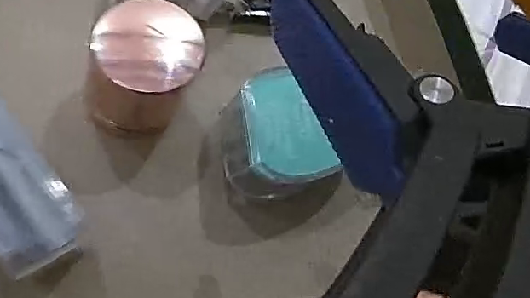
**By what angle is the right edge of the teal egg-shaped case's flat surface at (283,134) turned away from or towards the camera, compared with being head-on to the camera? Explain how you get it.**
Normal (right, down, forward): x=0.43, y=-0.27, z=-0.86
Result: 28 degrees away

